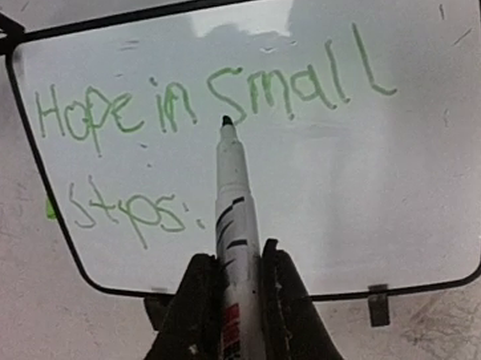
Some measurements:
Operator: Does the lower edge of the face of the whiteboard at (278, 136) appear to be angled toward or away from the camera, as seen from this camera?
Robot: Away.
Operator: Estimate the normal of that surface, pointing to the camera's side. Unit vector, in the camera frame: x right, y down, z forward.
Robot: x=-0.20, y=0.47, z=-0.86
